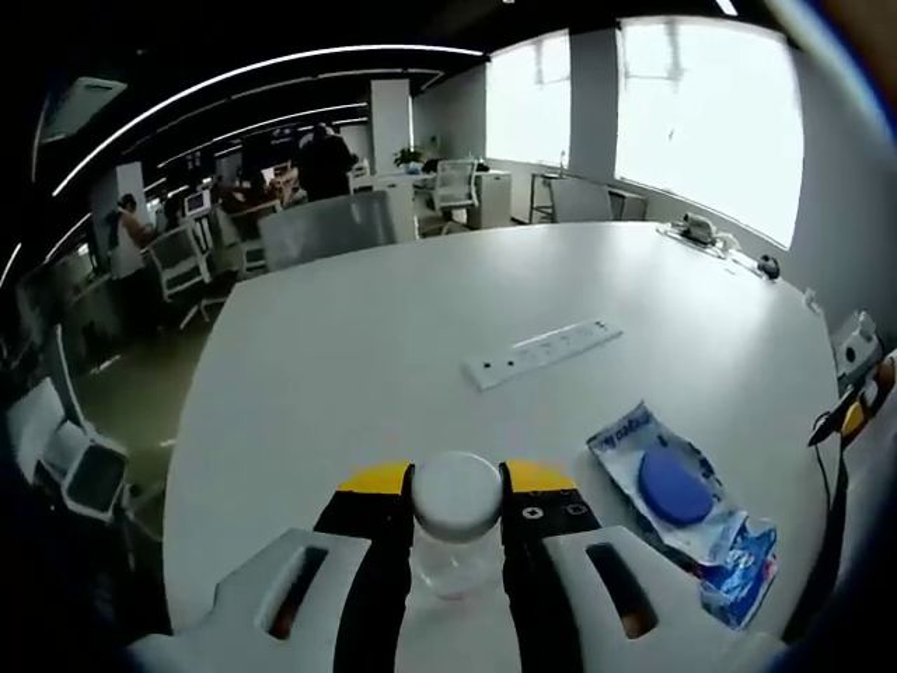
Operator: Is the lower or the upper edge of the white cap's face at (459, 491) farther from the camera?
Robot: upper
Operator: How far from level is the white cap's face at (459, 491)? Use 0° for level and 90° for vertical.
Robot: 9 degrees
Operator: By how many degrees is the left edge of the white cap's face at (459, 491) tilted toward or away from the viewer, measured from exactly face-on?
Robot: 3 degrees away
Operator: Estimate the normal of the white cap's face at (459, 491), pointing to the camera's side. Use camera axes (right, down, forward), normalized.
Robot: x=-0.06, y=-0.89, z=-0.45
